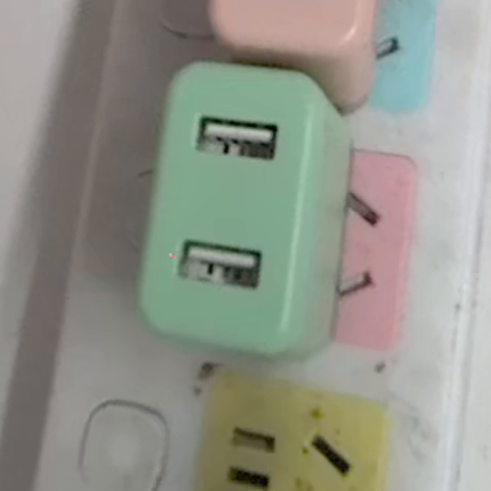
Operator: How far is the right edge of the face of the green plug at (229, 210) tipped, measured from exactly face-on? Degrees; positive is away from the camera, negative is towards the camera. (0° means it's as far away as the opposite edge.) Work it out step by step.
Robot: Normal (right, down, forward): (-0.17, -0.05, -0.98)
Result: -11
